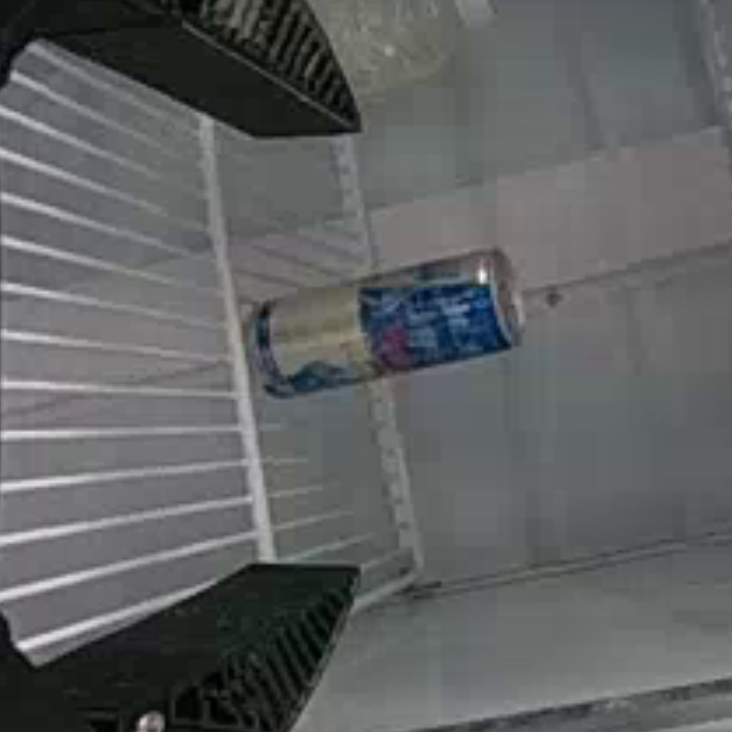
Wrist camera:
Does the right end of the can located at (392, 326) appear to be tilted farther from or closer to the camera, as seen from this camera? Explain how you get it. Ends: right (519, 294); left (254, 361)
Axis, left to right (right, down, forward): x=0.87, y=-0.22, z=-0.43
Result: closer to the camera
